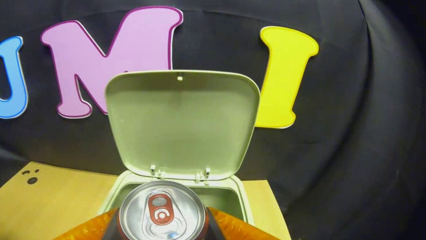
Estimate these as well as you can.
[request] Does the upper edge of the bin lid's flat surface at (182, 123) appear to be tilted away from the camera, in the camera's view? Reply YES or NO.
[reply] NO
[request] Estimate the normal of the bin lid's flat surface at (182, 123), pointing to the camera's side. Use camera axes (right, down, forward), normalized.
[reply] x=0.07, y=0.51, z=-0.85
